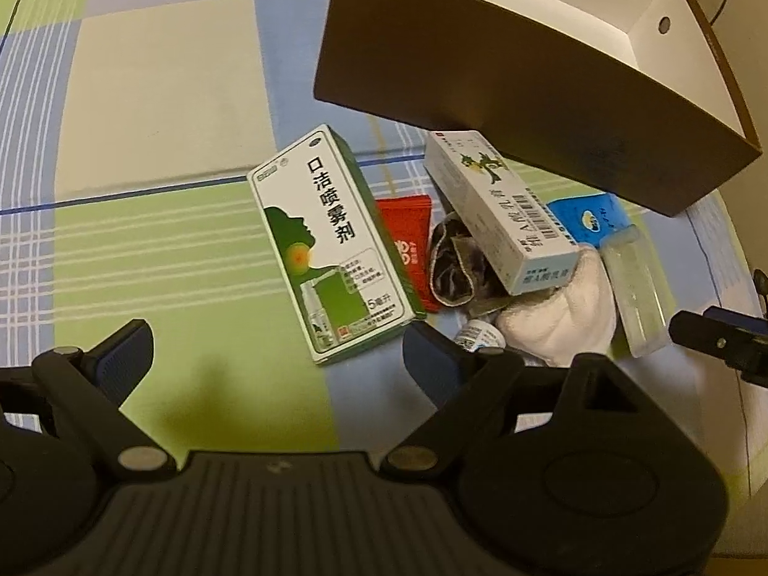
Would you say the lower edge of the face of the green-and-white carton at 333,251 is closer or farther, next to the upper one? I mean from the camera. Closer
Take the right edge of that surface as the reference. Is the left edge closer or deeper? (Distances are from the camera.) Deeper
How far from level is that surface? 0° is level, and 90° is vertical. 36°
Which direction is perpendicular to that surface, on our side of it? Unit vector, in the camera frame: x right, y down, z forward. (-0.31, -0.09, -0.95)
